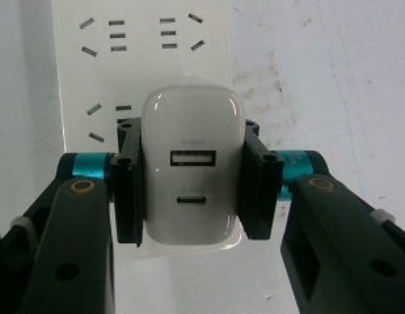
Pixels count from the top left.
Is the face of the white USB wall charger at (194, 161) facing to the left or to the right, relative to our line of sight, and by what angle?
6° to the right
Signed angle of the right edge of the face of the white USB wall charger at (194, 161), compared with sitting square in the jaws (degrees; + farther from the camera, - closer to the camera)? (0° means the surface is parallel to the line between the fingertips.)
0
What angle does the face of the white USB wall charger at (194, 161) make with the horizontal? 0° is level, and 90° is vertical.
14°
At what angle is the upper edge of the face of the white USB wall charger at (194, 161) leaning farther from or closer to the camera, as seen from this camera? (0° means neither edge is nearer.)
15° closer to the camera
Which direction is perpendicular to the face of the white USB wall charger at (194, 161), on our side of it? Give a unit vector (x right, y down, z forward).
x=0.13, y=0.25, z=-0.96
